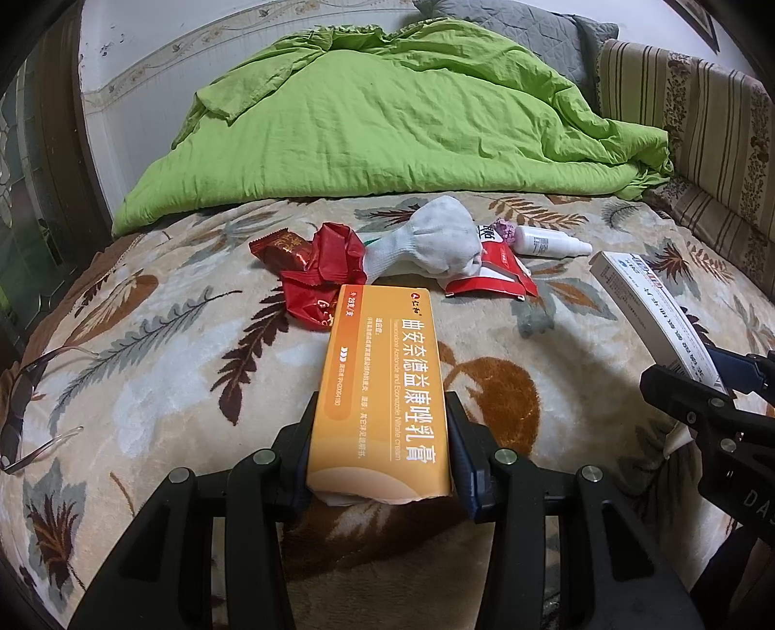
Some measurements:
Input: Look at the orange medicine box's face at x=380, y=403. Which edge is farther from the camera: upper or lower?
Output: the upper edge
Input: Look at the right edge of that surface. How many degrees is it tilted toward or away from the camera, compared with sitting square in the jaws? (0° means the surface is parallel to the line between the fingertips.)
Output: away from the camera by 5°
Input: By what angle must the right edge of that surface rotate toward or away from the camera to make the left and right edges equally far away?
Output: turn it toward the camera by 5°
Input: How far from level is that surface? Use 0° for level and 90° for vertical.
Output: 8°
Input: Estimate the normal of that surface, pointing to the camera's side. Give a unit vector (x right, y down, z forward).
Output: [0.10, -0.74, -0.66]
